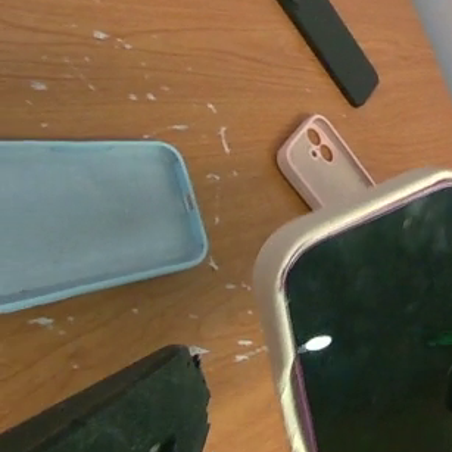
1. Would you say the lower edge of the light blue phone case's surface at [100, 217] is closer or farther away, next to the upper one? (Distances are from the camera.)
Closer.
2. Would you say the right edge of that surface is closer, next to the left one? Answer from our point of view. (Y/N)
N
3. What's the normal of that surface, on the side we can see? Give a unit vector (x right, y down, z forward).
(0.64, -0.26, -0.72)
